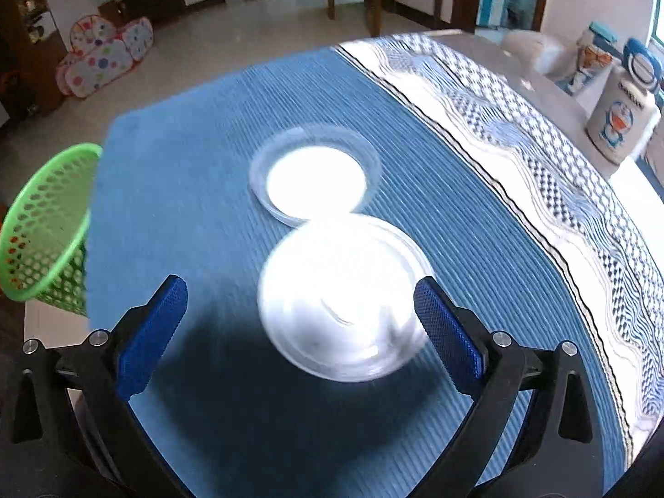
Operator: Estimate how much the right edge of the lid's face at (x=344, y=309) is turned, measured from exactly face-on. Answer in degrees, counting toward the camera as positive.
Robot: -3
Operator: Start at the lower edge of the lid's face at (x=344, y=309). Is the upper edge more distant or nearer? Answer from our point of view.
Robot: More distant
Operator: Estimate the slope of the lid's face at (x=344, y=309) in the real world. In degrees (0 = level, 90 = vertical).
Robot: 3 degrees
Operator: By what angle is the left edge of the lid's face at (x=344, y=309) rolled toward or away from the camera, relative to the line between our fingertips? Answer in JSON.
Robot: {"direction": "away", "degrees": 6}
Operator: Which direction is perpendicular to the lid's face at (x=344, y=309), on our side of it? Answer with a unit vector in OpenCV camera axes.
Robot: (0.00, -0.39, -0.92)
